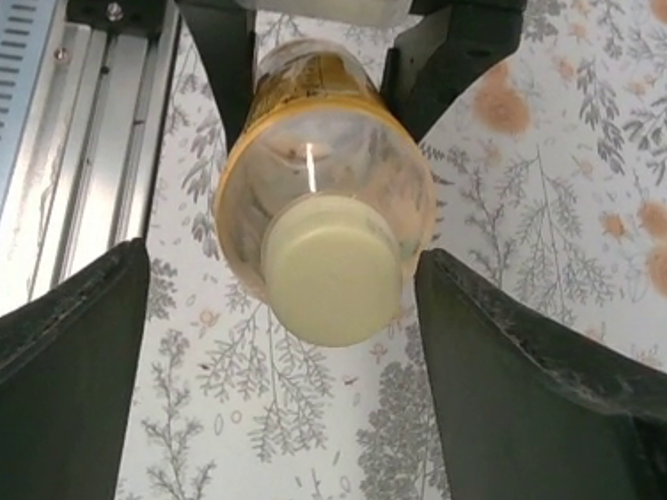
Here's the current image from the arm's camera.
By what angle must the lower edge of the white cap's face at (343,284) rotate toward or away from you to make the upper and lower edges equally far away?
Turn it toward me by 27 deg.
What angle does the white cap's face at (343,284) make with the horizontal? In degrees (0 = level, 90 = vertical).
45 deg.
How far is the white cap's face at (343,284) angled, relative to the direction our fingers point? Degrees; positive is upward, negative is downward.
32
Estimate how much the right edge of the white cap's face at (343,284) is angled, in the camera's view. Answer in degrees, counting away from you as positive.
5
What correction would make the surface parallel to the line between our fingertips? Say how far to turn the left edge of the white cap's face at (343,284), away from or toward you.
0 deg.
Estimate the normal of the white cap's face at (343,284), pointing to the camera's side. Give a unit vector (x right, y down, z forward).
(0.06, 0.41, -0.91)
